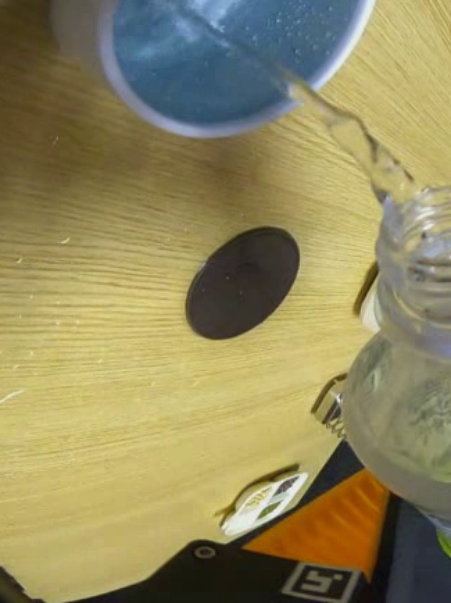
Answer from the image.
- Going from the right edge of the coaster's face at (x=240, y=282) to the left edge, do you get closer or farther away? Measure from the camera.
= closer
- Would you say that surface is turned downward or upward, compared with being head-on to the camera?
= down
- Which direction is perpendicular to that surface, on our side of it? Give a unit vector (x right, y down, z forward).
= x=0.55, y=0.54, z=-0.64
